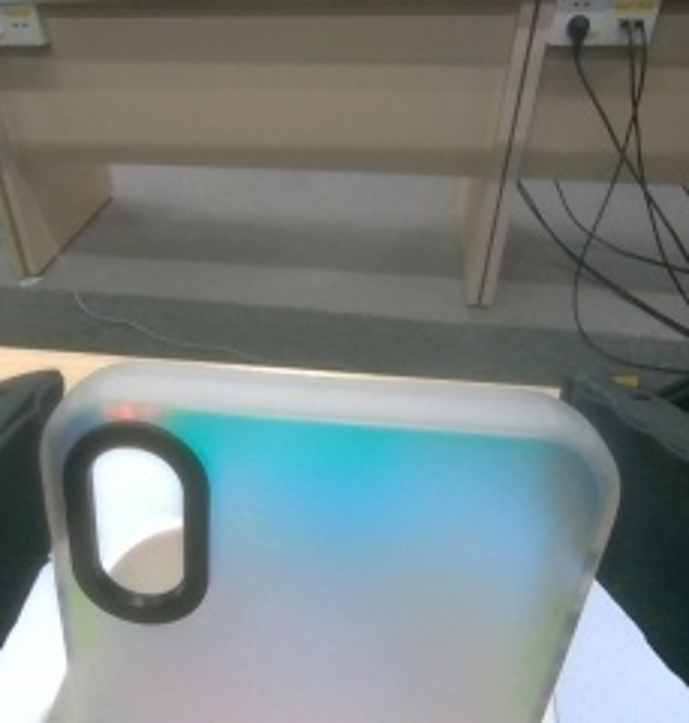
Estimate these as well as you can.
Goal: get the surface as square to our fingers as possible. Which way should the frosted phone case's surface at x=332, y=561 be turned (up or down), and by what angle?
Turn it 3 degrees up.
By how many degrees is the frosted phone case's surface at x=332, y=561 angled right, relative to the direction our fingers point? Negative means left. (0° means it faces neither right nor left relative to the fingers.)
-3
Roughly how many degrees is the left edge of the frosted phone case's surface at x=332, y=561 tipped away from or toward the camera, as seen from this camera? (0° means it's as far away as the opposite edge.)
4 degrees toward the camera.
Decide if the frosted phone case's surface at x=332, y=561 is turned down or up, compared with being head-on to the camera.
Down.
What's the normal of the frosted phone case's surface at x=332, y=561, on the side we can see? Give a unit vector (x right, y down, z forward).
[0.08, 0.36, -0.93]
